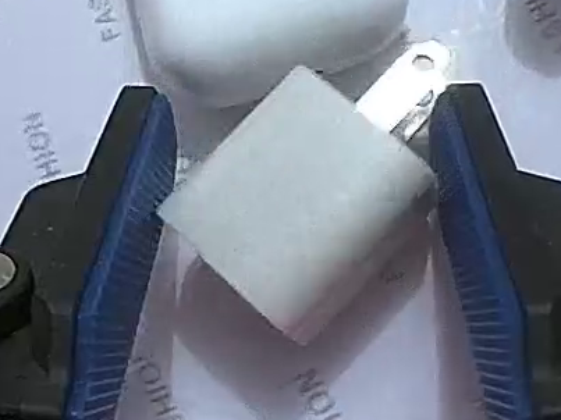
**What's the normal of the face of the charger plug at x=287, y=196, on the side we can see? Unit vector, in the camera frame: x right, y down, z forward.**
x=-0.17, y=-0.17, z=-0.97

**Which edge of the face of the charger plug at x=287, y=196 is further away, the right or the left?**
the left edge

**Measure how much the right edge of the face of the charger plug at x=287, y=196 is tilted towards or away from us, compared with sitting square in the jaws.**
8° towards us

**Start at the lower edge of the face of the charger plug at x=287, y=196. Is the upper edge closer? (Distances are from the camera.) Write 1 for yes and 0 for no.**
0

